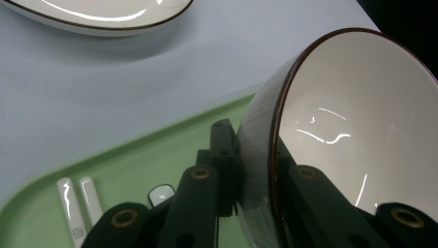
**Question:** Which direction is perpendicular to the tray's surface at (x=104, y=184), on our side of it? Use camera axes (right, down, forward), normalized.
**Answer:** x=0.44, y=-0.36, z=-0.82

